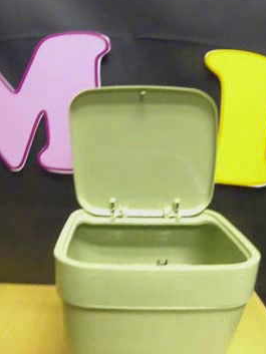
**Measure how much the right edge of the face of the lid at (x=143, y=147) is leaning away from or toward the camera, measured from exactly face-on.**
4° away from the camera

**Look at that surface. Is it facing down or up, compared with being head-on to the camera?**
down

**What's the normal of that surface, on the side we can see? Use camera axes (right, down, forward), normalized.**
[0.04, 0.28, -0.96]

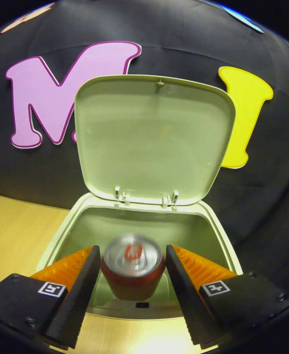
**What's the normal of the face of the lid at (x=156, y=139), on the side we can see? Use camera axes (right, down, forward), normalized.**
[-0.04, 0.56, -0.83]

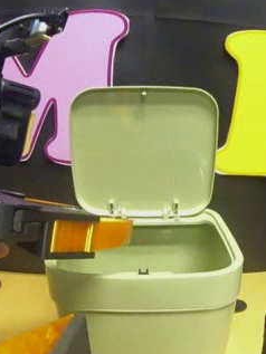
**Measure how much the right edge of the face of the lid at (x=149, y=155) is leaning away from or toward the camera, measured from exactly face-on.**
0°

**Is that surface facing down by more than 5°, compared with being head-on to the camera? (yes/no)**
yes

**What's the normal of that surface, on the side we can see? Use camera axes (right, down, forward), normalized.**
[-0.05, 0.38, -0.92]

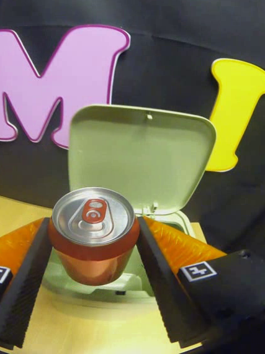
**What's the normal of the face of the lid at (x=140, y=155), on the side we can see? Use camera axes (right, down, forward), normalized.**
[-0.03, 0.63, -0.78]

